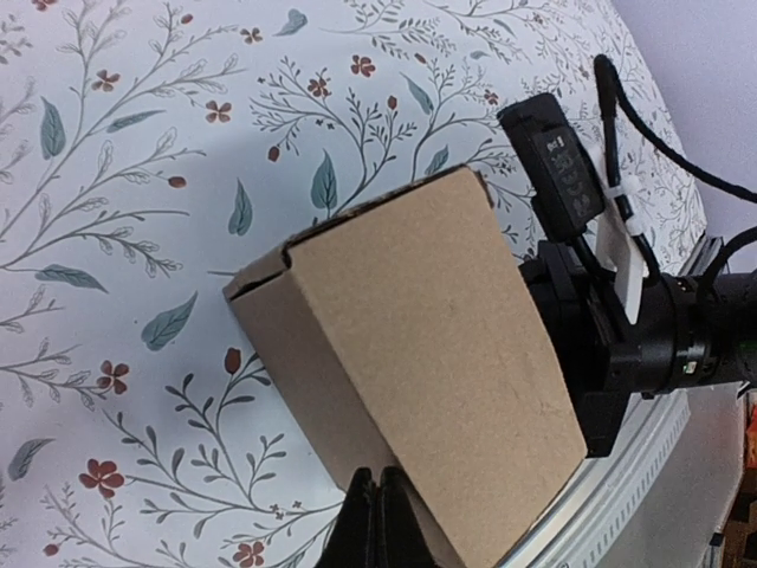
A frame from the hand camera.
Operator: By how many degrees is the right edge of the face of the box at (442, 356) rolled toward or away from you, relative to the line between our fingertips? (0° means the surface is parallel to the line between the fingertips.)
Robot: 25 deg away
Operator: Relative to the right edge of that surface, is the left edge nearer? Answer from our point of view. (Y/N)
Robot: Y
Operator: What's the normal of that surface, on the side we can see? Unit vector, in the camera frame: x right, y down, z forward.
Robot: (0.43, -0.11, -0.89)
